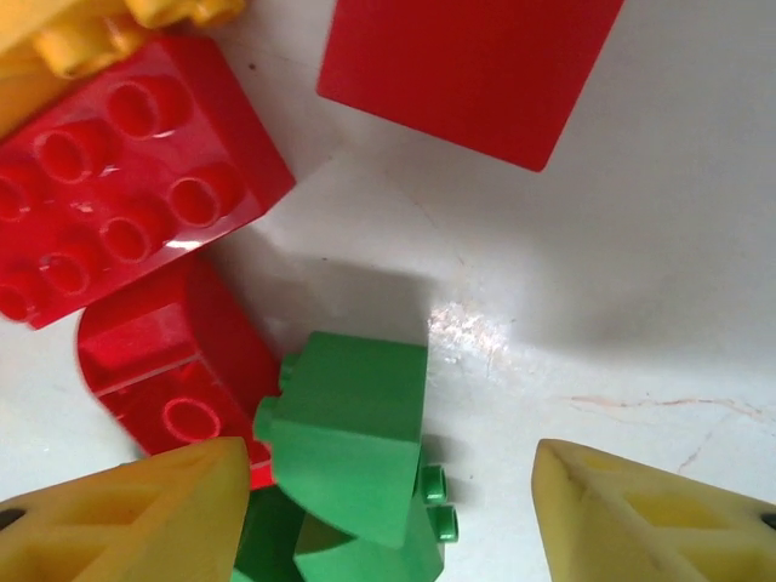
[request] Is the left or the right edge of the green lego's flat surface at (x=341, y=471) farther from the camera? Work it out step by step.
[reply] Normal (right, down, forward): [-0.12, 0.44, -0.89]
Result: left
